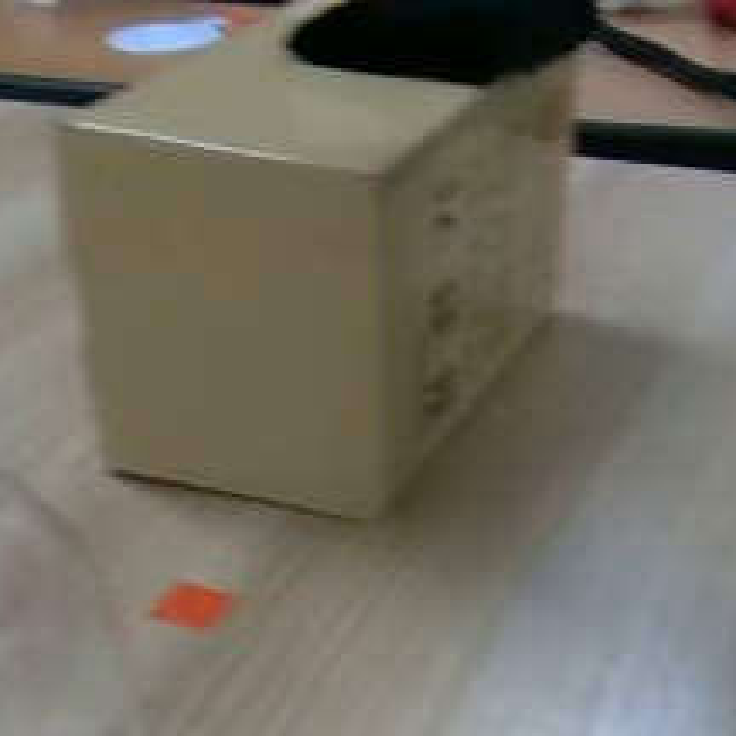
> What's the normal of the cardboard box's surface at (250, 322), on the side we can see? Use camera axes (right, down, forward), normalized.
(-0.38, 0.39, -0.84)
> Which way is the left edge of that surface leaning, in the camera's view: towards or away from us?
Away
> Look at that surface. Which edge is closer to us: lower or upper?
The upper edge
